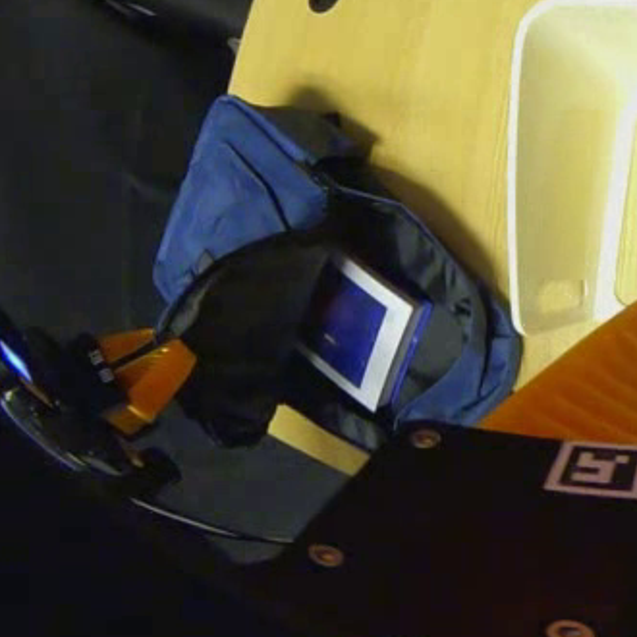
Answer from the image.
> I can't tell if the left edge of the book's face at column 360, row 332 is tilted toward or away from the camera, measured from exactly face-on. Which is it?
Away
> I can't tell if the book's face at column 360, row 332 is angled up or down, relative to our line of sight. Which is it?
Down
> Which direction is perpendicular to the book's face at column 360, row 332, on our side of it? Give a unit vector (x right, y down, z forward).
(-0.69, 0.25, -0.68)
